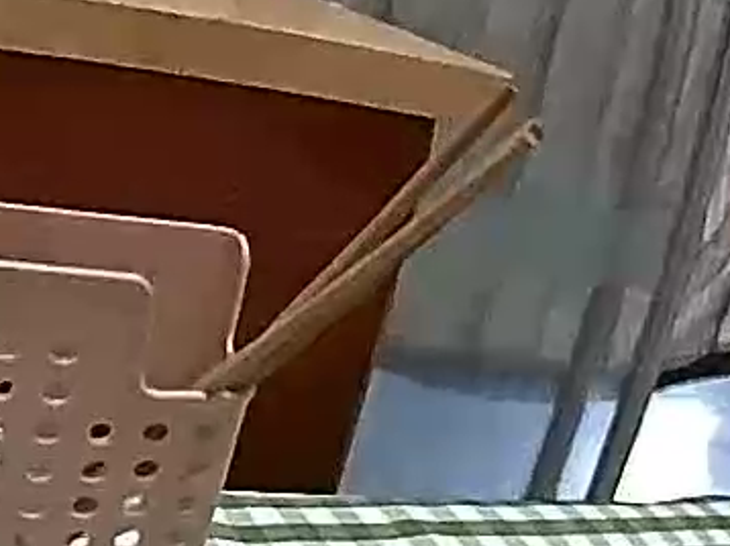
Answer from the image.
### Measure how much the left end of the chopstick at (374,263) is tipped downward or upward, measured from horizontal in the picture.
down by 39°

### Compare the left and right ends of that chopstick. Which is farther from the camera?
left

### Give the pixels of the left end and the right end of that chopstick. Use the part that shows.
(206,397) and (538,126)

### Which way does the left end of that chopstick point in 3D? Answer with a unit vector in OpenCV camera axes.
(-0.77, 0.61, 0.21)

